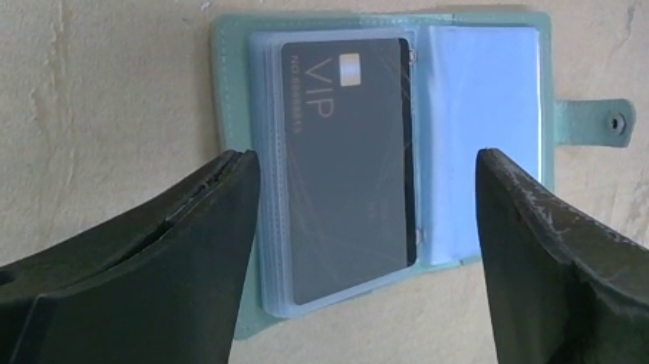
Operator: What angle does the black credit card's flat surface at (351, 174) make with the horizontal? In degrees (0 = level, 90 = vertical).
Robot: 1 deg.
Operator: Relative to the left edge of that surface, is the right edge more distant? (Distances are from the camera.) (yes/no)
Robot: Yes.
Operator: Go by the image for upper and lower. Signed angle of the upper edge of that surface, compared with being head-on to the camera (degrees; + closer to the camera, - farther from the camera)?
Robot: 9
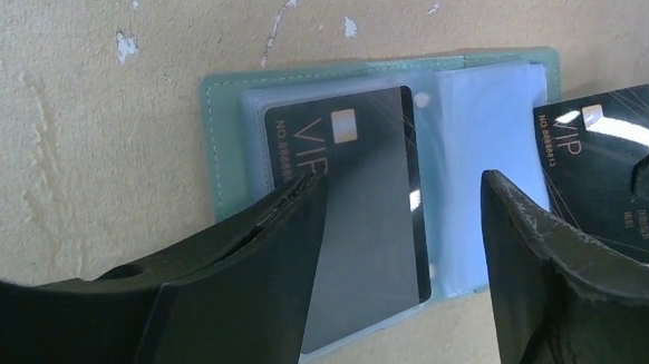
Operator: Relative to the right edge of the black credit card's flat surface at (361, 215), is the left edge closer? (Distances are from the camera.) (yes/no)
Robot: Yes.
